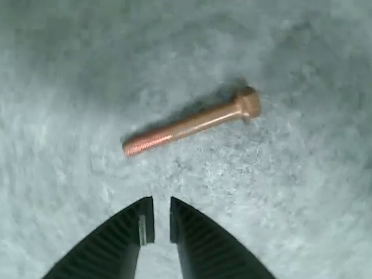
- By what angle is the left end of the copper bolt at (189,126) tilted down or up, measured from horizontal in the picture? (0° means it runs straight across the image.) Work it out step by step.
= Ends: left (123,149); right (260,101)
Result: Down by 20°.
